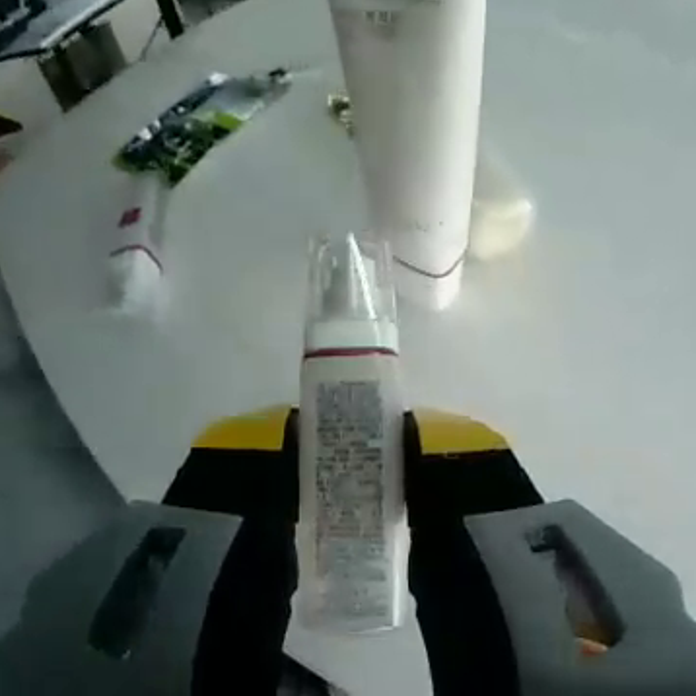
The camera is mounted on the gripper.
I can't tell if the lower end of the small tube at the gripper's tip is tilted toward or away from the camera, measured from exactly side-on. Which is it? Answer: toward the camera
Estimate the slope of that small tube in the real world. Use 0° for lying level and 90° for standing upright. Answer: 1°
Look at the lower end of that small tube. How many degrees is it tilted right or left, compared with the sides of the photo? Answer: right by 1°
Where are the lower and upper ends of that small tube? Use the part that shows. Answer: <355, 631> and <348, 234>
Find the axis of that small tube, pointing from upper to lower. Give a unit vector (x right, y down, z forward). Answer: x=0.01, y=0.92, z=-0.40
